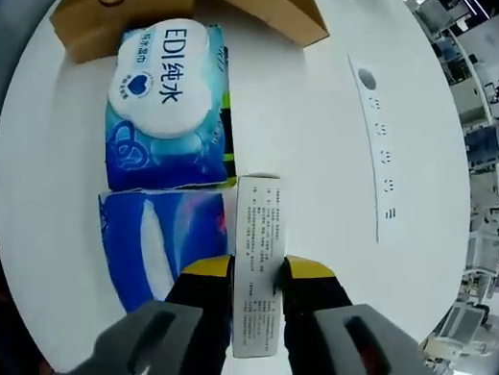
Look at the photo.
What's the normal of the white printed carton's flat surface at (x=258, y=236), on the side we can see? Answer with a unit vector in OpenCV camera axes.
x=0.09, y=-0.18, z=-0.98
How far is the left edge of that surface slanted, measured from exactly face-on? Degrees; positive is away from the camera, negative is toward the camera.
-8
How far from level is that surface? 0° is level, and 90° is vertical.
12°.
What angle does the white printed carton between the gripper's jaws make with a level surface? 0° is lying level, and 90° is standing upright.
5°.
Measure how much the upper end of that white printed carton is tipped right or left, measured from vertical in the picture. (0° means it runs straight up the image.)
Right by 3°.
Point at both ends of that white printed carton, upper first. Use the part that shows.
(x=261, y=176) and (x=252, y=358)
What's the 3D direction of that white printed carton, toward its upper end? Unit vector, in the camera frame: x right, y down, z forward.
x=0.06, y=-0.99, z=0.15
